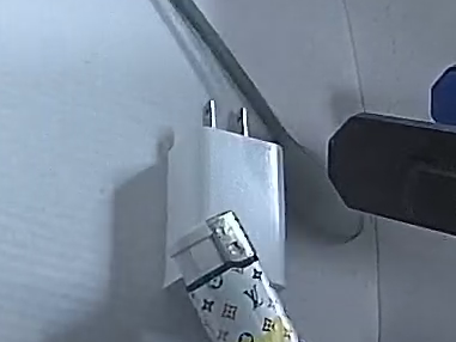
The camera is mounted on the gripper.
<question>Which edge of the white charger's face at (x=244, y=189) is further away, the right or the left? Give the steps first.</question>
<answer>Normal (right, down, forward): [0.53, -0.39, -0.75]
Result: right</answer>
